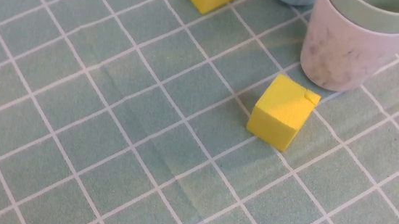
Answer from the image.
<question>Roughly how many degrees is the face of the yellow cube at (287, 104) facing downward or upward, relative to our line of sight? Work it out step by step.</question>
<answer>Normal (right, down, forward): [0.08, -0.51, -0.85]
Result: 33° up</answer>
